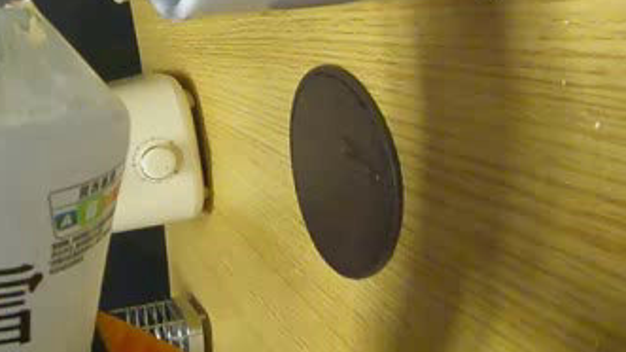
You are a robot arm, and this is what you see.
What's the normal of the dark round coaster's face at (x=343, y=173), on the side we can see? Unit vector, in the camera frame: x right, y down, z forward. x=-0.88, y=0.19, z=-0.42
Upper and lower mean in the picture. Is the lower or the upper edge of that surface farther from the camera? lower
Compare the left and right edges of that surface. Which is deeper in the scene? left
